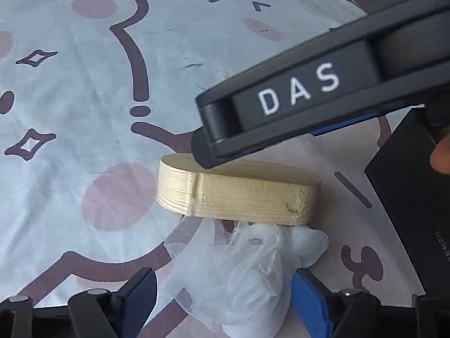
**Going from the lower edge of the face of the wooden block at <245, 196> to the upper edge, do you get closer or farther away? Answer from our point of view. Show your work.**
Normal (right, down, forward): [0.09, 0.20, -0.97]
Result: Closer.

